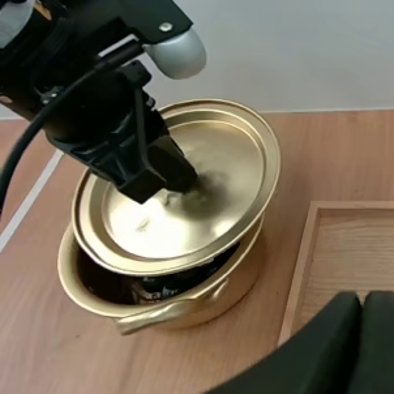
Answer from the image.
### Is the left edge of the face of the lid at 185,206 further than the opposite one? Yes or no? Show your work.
Normal (right, down, forward): [-0.44, -0.50, -0.75]
Result: Yes

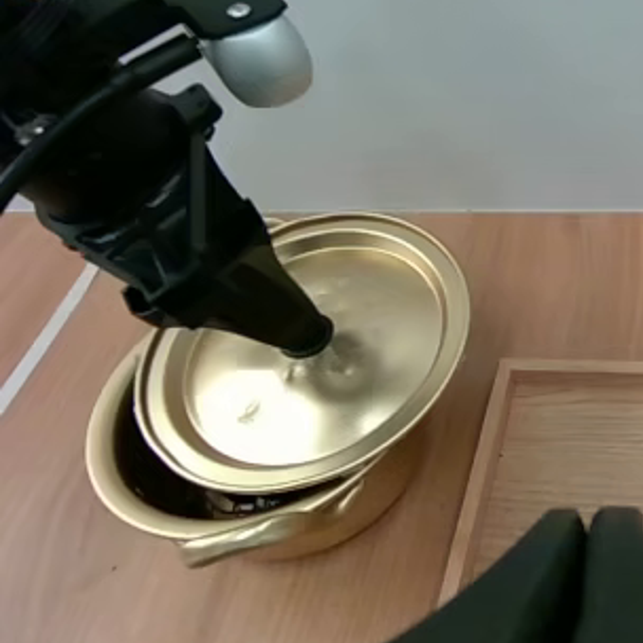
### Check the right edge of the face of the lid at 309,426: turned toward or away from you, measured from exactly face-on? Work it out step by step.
Normal (right, down, forward): [-0.36, -0.61, -0.70]
Result: Toward

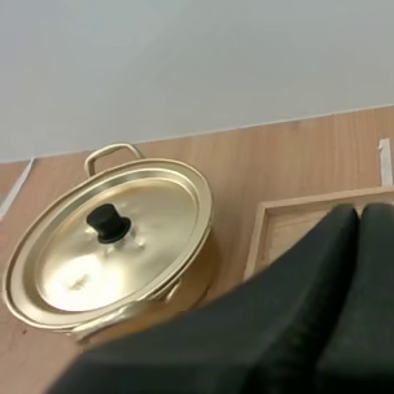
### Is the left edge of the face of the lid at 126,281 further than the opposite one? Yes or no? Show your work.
Normal (right, down, forward): [-0.39, -0.64, -0.66]
Result: Yes

